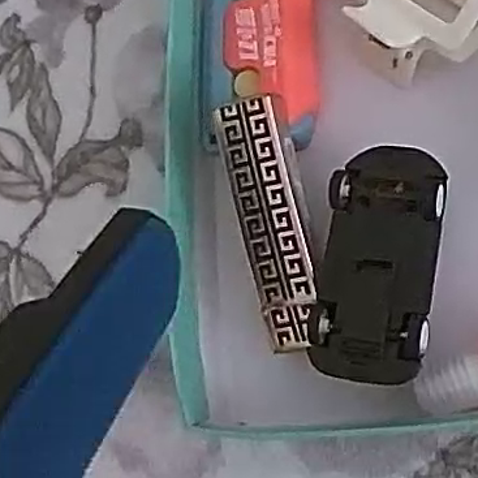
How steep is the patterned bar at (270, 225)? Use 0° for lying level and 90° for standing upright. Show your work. Ends: upper (246, 96); lower (300, 352)
Axis, lower to upper (right, down, forward): x=-0.19, y=-0.98, z=-0.07
Up: x=-0.37, y=-0.19, z=-0.91
Result: 19°
